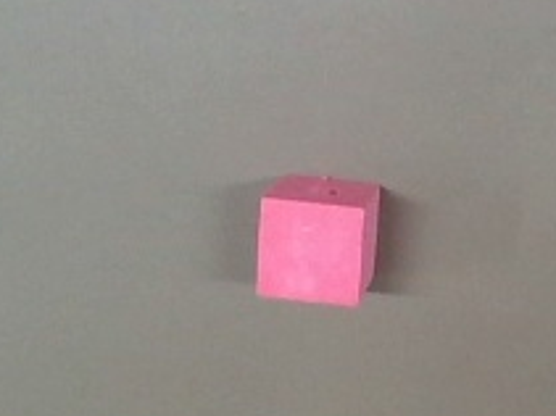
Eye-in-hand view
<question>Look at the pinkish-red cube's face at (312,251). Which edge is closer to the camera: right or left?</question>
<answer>The right edge.</answer>
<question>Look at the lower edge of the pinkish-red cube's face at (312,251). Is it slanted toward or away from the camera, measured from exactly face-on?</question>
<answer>Away from the camera.</answer>
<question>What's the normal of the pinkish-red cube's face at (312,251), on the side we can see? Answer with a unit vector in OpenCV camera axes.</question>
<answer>x=-0.25, y=0.24, z=-0.94</answer>
